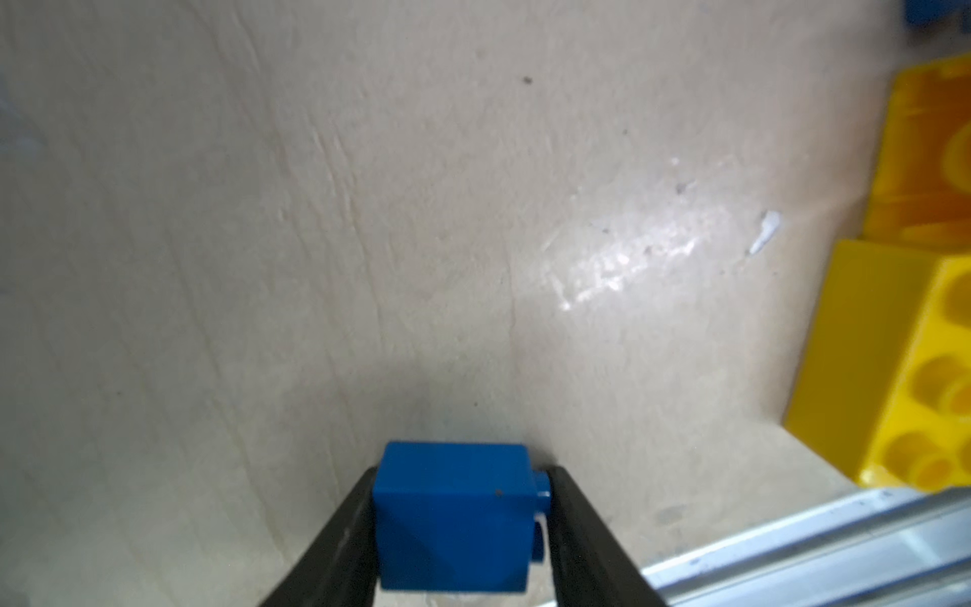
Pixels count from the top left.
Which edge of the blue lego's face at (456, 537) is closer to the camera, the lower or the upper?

The upper edge.

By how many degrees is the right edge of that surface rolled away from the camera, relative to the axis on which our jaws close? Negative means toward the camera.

-1

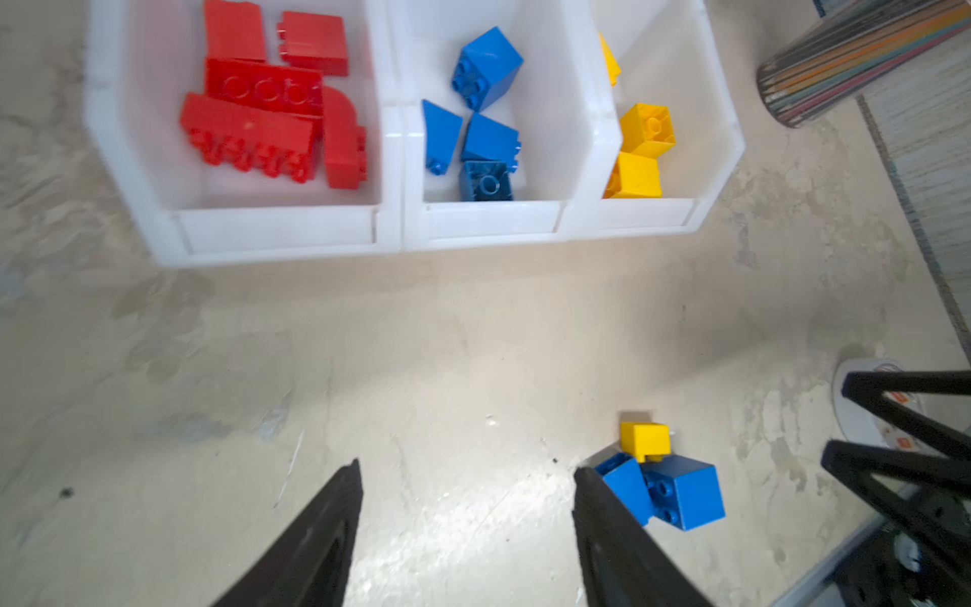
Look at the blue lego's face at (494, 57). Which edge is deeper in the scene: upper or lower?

The upper edge.

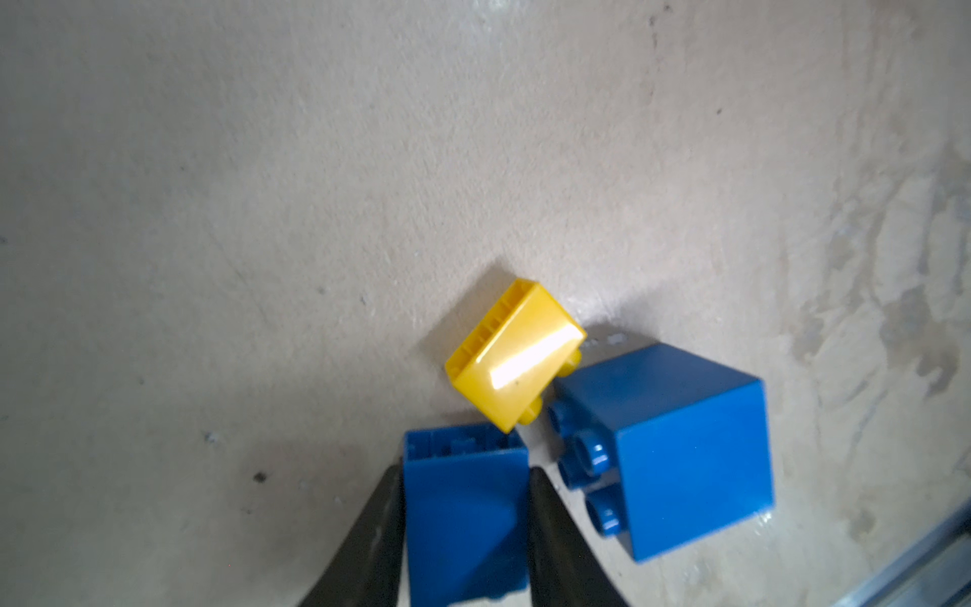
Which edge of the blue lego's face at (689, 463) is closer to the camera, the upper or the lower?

The upper edge.

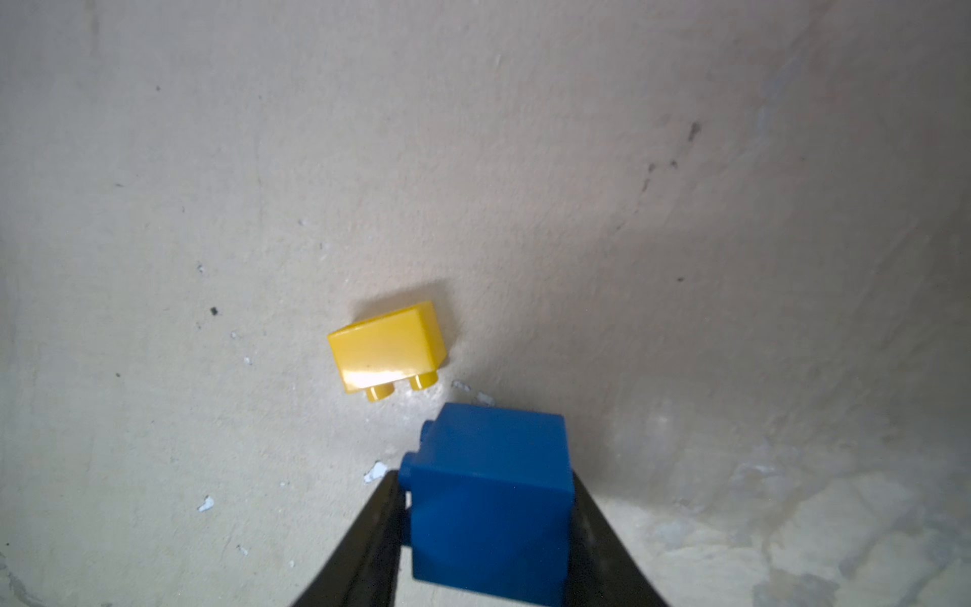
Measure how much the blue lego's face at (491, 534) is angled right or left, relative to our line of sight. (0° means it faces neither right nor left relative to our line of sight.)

Left by 7 degrees.

